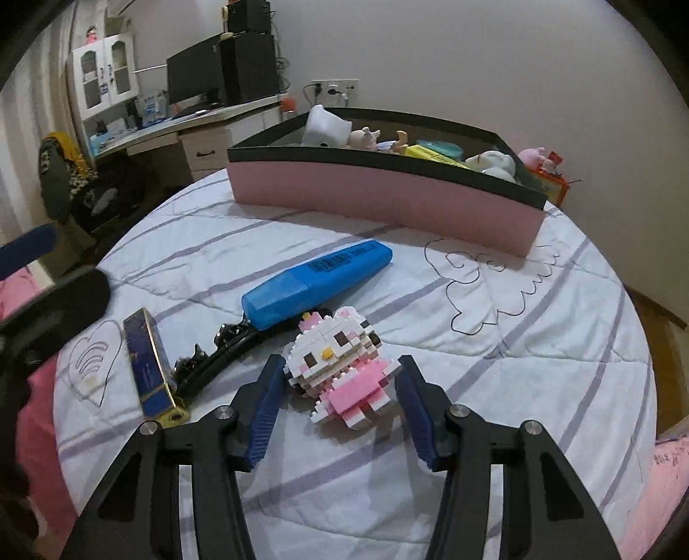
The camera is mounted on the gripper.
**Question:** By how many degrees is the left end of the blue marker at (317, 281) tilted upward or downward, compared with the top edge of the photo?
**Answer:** Down by 27°

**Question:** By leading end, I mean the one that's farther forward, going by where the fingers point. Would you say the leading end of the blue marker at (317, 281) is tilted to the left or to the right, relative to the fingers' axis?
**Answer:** Right

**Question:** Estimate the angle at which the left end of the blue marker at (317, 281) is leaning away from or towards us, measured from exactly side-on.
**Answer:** Towards by 37°

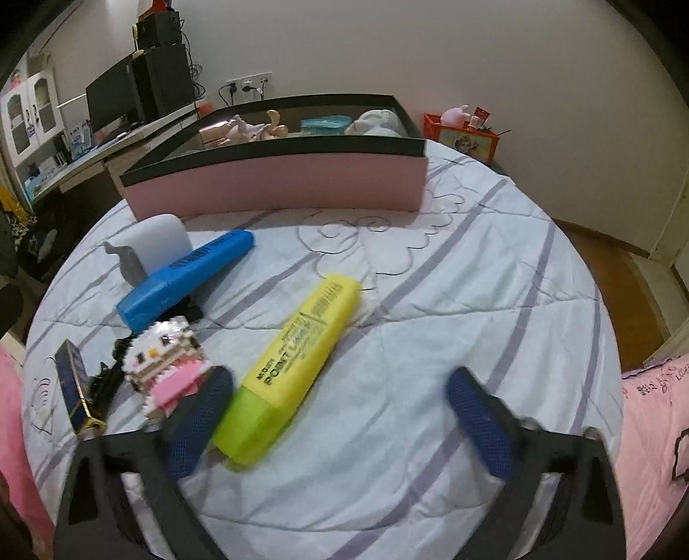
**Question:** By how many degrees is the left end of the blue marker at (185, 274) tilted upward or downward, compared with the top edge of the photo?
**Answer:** Down by 34°

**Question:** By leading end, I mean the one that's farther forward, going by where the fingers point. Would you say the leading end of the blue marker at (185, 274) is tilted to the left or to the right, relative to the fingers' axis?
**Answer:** Right

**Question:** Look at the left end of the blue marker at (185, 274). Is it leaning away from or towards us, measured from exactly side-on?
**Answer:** Towards

